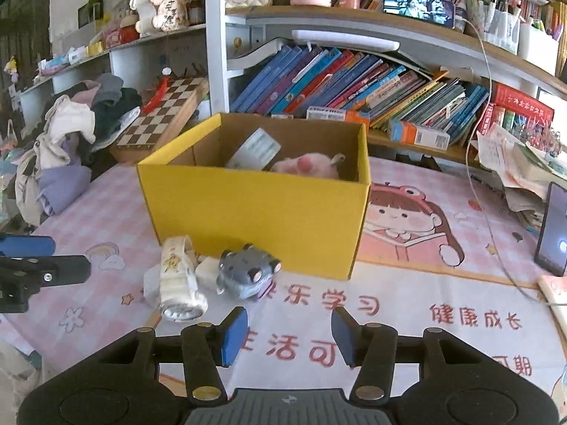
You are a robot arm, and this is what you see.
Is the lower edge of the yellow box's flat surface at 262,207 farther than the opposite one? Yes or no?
yes

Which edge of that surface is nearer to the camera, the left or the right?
right

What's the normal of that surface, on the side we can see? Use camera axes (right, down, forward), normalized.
x=-0.23, y=0.55, z=-0.80

